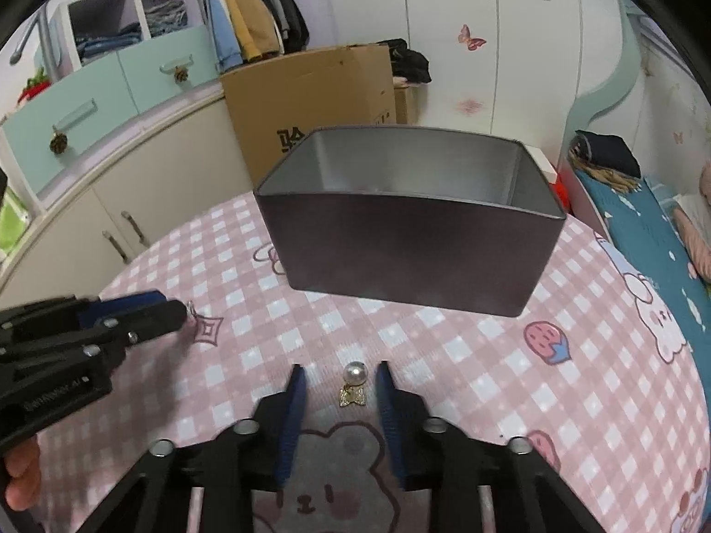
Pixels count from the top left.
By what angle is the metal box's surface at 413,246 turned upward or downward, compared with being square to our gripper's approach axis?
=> down by 40 deg
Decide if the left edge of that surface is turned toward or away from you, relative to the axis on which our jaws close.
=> away
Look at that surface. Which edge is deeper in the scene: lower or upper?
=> lower
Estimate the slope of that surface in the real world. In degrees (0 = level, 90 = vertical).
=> 90 deg
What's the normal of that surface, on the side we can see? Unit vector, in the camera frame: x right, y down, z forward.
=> (-0.22, 0.71, -0.67)
